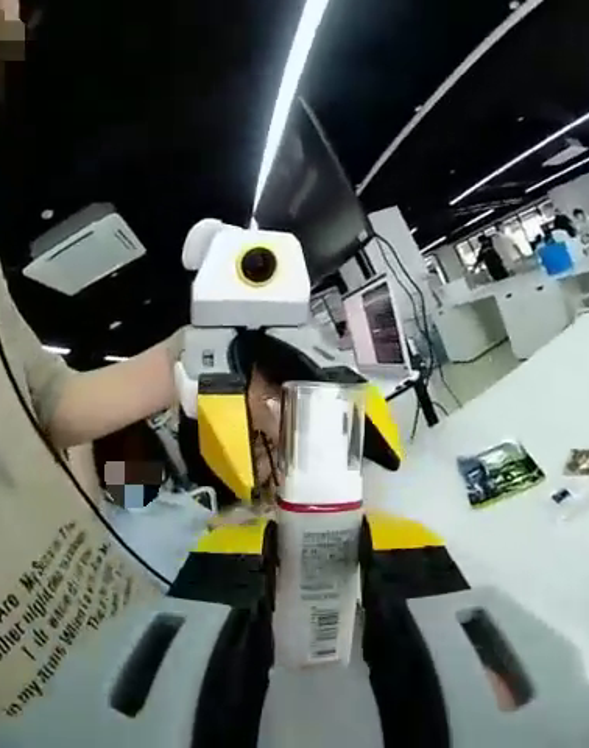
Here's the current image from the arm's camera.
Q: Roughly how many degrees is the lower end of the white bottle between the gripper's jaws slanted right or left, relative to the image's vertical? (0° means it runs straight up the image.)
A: Left by 4 deg
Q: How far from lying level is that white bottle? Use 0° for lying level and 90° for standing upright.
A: 59 deg
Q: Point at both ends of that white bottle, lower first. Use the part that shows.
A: (309, 668) and (330, 383)
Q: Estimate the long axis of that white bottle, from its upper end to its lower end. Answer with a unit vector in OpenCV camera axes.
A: x=-0.07, y=0.99, z=-0.10
